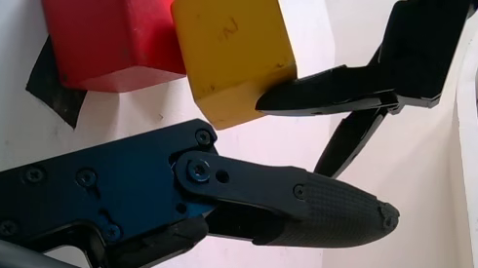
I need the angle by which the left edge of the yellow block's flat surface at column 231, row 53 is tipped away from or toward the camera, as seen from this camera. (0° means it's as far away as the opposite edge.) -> away from the camera by 5°
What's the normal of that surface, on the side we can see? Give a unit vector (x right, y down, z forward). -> x=-0.07, y=0.00, z=-1.00
